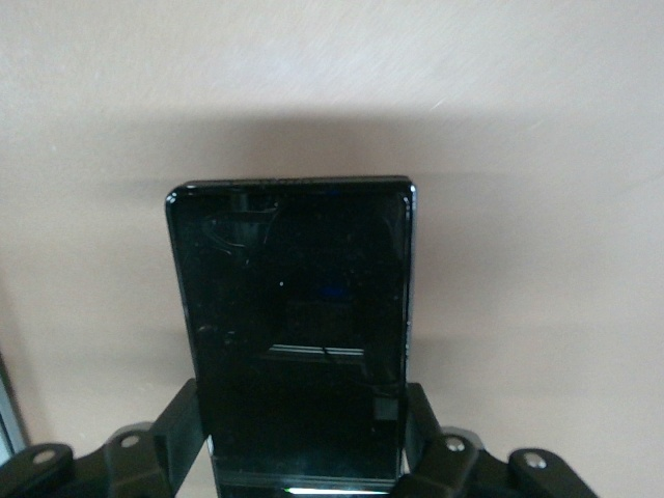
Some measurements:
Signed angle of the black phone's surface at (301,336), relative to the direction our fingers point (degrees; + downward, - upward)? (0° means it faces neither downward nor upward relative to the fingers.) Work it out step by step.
Normal (right, down, forward): [-0.06, 0.31, -0.95]
Fingers: [0.00, -0.11, 0.99]
Result: 12
